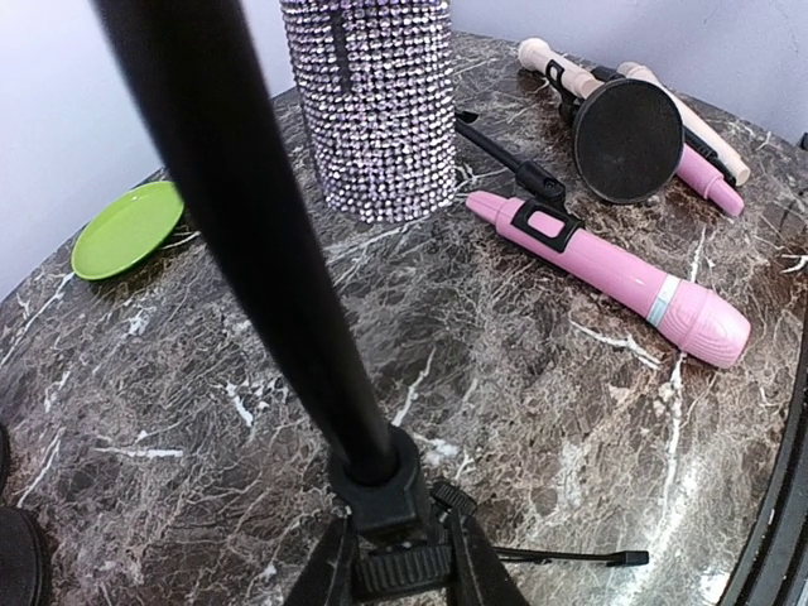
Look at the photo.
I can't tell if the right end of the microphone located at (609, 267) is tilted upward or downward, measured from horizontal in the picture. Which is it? down
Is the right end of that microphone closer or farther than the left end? closer
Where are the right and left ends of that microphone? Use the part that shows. (742, 352) and (470, 193)
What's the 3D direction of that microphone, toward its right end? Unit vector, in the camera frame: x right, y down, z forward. x=0.69, y=0.51, z=-0.51
